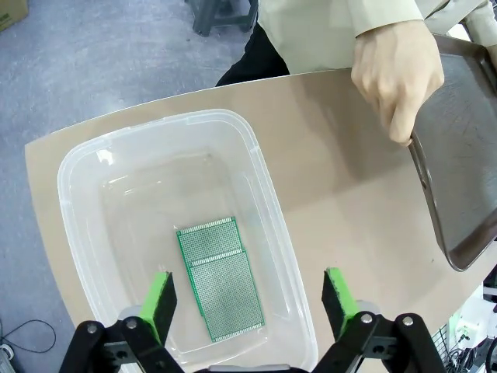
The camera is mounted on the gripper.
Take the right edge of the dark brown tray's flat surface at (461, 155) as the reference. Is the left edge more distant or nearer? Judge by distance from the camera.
Nearer.

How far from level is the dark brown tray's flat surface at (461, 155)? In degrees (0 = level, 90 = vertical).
5°.

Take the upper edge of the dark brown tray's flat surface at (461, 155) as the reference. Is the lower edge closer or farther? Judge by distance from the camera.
Closer.

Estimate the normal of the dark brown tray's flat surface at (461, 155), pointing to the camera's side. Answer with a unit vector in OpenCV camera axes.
(0.25, -0.18, -0.95)

